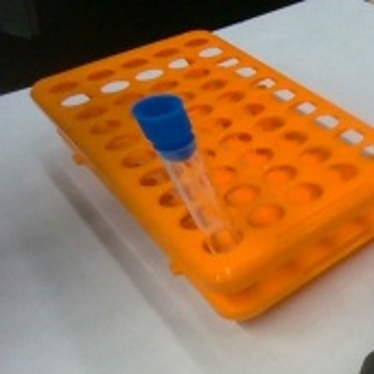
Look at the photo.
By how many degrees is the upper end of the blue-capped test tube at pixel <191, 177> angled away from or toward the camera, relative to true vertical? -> 6 deg toward
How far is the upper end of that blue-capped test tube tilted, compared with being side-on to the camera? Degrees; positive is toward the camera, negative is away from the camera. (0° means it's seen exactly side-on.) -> 40
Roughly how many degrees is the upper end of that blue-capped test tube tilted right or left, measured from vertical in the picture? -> 26 deg left
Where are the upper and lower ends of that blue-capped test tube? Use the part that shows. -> <151, 96> and <227, 251>
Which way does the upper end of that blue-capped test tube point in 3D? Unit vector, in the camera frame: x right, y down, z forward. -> (-0.30, -0.71, -0.64)
